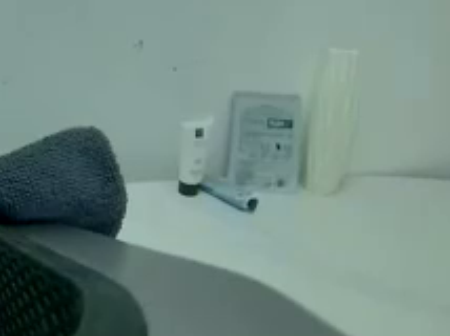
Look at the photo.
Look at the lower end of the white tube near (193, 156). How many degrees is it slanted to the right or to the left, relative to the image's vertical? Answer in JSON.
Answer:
{"direction": "left", "degrees": 6}
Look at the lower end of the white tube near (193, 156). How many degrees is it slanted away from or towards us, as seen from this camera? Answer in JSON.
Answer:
{"direction": "away", "degrees": 22}
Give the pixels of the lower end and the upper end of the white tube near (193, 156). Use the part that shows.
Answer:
(188, 195) and (197, 117)
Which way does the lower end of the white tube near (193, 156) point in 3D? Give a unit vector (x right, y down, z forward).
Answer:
(-0.13, 0.91, 0.38)
